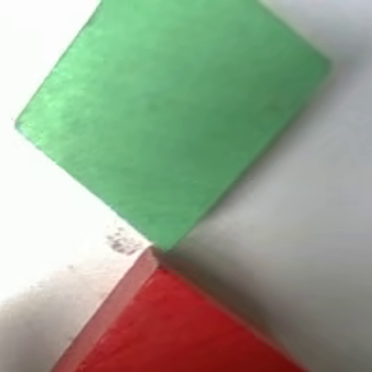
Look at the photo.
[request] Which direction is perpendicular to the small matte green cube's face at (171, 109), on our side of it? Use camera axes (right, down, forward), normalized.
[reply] x=0.15, y=0.00, z=-0.99
